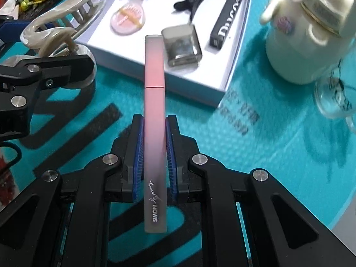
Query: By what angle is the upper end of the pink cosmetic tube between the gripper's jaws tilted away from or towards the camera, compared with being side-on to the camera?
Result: 7° away
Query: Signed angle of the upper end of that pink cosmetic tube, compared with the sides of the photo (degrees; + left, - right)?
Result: 0
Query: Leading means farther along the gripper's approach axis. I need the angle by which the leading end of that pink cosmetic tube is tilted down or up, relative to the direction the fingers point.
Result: 50° up
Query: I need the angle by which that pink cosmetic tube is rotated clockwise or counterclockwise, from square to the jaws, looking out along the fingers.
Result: 1° counterclockwise
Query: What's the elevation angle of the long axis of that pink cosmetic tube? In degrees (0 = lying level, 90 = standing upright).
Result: 1°
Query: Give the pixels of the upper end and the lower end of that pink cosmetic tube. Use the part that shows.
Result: (154, 35) and (156, 233)
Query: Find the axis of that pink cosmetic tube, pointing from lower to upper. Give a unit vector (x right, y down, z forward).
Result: [-0.04, -0.99, 0.10]
